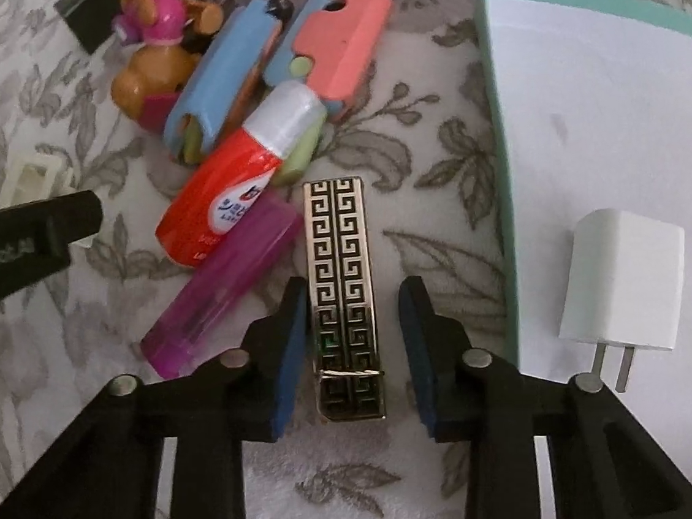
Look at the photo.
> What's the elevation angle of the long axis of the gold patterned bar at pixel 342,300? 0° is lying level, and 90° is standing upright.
2 degrees
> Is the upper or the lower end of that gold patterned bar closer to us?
The lower end
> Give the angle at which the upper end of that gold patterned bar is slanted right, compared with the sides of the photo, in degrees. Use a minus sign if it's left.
-5
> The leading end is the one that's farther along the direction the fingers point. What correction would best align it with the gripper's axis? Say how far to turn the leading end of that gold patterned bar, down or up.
Turn it 51 degrees down
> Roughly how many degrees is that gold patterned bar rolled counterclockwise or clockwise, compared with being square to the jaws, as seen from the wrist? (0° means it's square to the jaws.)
7 degrees counterclockwise
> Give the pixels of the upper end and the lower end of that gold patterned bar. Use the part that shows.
331,178 and 354,421
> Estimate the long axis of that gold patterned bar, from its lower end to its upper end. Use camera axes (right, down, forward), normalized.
(-0.09, -0.97, 0.23)
